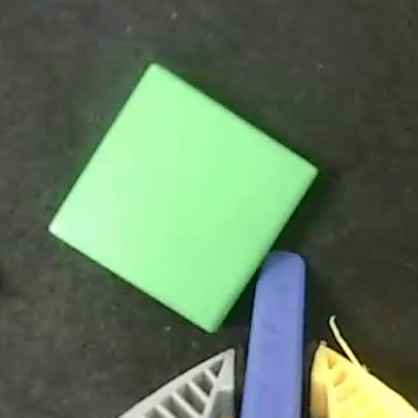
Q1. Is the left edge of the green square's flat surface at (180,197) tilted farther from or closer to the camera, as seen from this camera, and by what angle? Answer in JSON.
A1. {"direction": "farther", "degrees": 7}

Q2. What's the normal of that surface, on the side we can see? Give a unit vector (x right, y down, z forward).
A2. x=-0.07, y=-0.05, z=-1.00

